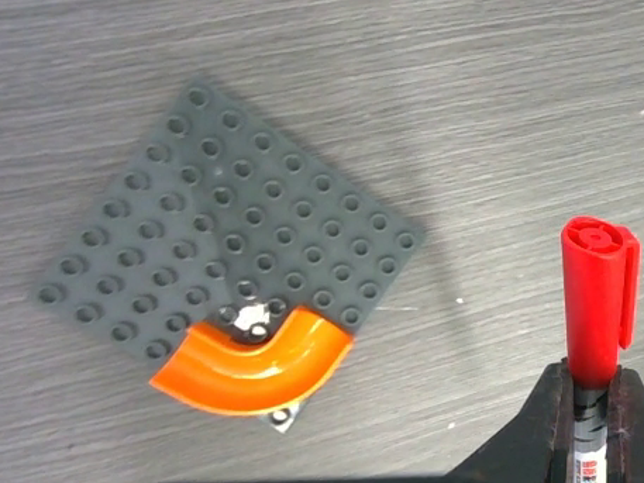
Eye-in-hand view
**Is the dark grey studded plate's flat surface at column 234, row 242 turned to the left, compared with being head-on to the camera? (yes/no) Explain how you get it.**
Normal (right, down, forward): (-0.12, 0.07, -0.99)
Result: Yes.

